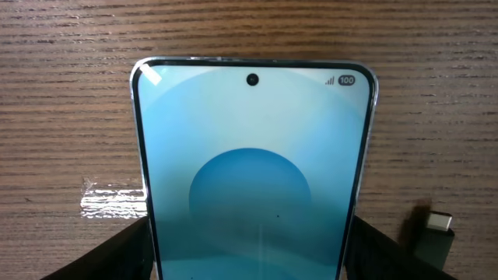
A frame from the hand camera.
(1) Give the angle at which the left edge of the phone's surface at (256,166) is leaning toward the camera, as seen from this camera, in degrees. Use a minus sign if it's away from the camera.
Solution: 2
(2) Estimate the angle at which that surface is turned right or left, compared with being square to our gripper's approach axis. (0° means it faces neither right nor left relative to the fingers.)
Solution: 0°
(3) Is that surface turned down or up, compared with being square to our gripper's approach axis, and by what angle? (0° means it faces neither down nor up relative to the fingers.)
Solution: 8° up
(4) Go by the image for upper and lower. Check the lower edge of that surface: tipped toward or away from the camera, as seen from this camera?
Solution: Away
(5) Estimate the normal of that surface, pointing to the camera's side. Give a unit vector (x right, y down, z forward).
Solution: x=0.00, y=0.30, z=-0.95
